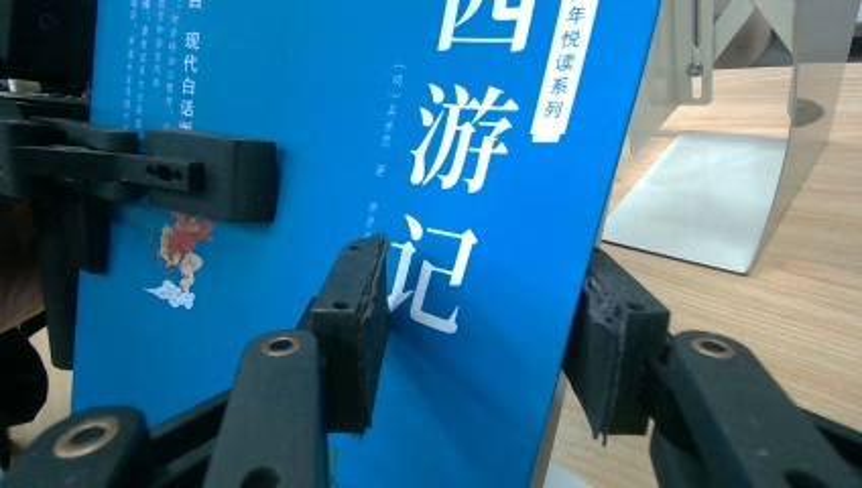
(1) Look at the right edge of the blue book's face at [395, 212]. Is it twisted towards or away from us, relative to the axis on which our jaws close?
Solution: towards
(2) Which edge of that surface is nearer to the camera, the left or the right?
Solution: right
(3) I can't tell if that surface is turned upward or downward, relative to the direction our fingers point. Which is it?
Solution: up
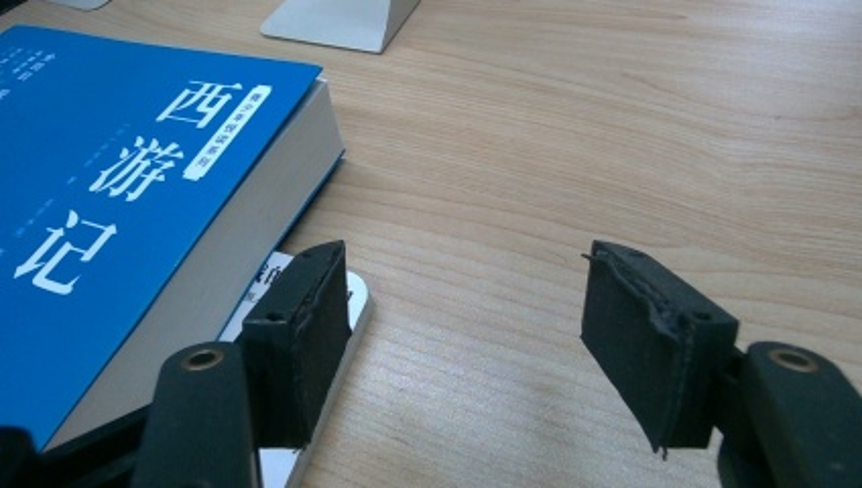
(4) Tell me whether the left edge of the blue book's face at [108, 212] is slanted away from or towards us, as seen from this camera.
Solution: away
